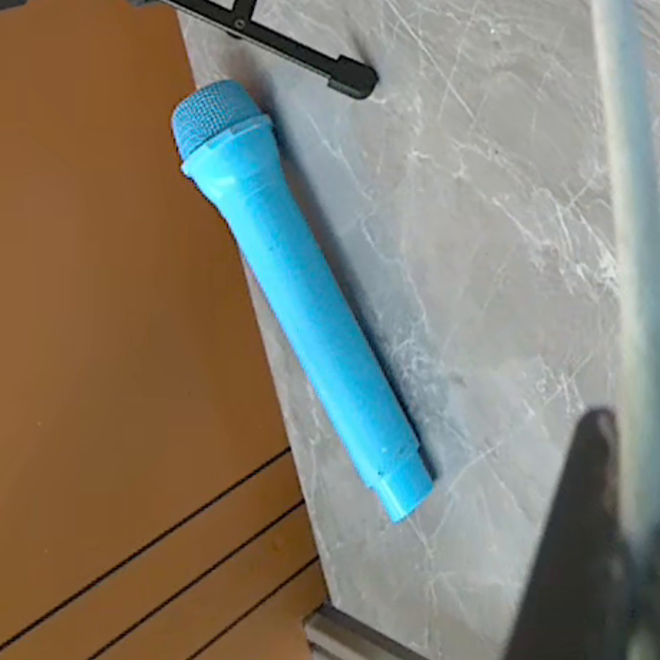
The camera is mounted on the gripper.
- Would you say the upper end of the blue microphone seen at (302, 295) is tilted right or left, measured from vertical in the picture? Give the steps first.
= Ends: upper (198, 90); lower (412, 511)
Result: Left
